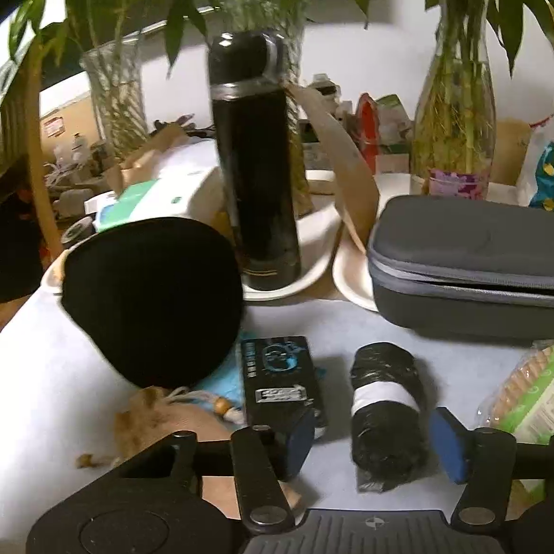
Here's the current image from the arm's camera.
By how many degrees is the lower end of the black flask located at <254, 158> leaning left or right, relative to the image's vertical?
7° right.
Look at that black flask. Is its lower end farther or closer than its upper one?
Farther.
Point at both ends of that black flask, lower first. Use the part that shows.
<275, 289> and <242, 30>
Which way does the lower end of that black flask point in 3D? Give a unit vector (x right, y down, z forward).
[0.15, 0.77, 0.62]
